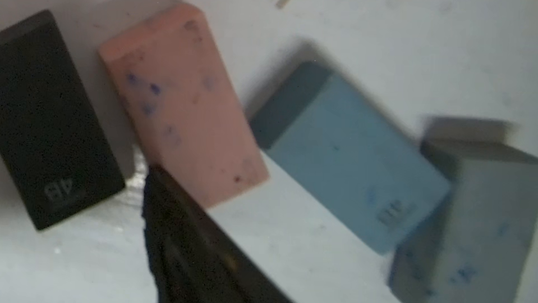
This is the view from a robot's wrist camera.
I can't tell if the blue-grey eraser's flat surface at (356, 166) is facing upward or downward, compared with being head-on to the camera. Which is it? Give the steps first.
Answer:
Normal (right, down, forward): (0.52, 0.50, -0.69)
Result: Down
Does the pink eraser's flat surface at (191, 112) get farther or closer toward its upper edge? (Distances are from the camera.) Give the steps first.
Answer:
Normal (right, down, forward): (0.49, 0.50, -0.71)
Result: Closer
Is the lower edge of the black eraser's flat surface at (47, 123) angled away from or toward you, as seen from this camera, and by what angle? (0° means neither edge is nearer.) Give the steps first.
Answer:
Normal (right, down, forward): (0.56, 0.47, -0.68)
Result: 30 degrees away
